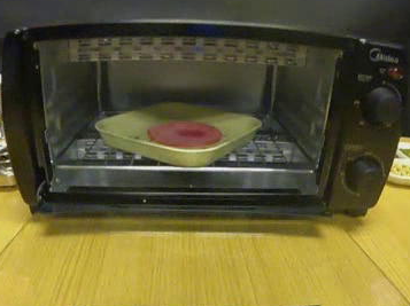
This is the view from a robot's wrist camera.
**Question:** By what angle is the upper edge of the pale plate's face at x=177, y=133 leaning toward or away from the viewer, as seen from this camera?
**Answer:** Away from the viewer by 67 degrees

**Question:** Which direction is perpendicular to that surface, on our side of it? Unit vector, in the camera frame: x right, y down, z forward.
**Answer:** x=0.03, y=-0.89, z=-0.45

